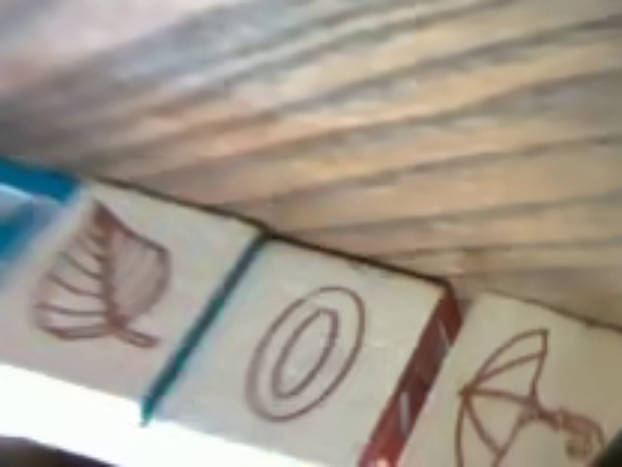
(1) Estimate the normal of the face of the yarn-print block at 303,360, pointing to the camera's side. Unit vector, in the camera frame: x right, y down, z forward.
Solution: (-0.21, -0.48, -0.85)
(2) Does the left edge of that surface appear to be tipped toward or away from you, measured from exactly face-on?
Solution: away from me
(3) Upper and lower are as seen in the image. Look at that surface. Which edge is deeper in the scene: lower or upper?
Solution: the upper edge
